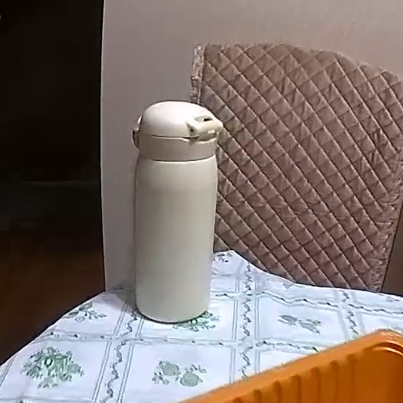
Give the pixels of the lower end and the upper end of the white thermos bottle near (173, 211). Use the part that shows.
(167, 323) and (182, 101)
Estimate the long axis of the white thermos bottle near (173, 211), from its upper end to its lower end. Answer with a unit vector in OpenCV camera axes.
(-0.07, 0.93, 0.36)
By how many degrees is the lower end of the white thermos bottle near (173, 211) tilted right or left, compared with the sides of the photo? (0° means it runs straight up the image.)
4° left.
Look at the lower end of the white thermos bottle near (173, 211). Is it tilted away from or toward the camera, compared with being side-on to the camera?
Away from the camera.
